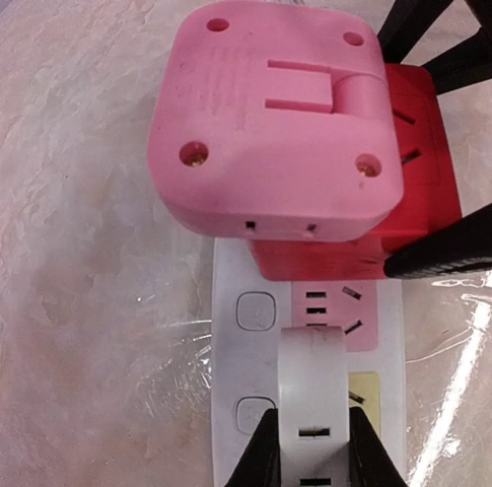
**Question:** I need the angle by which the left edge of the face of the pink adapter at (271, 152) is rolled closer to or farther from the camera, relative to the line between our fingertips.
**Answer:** 11° closer to the camera

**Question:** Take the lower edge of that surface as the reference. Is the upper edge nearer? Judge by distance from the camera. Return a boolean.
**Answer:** false

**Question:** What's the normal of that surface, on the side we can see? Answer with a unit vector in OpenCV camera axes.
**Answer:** [0.02, -0.27, -0.96]

